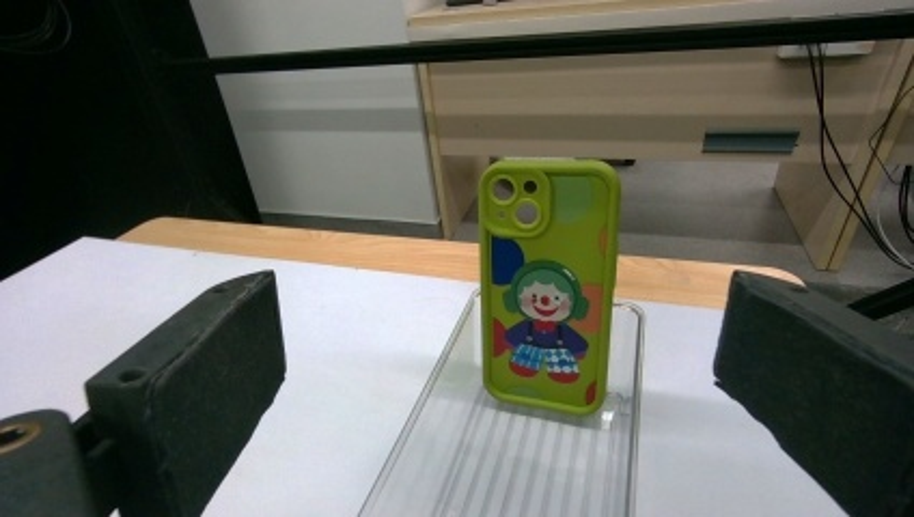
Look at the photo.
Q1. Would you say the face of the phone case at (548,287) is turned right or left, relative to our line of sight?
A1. left

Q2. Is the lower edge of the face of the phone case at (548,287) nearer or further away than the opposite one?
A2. further away

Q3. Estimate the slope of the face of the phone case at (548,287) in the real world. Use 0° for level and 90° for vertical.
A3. 76°

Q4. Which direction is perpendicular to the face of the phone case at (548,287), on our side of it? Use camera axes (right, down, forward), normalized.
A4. (-0.34, 0.31, -0.89)

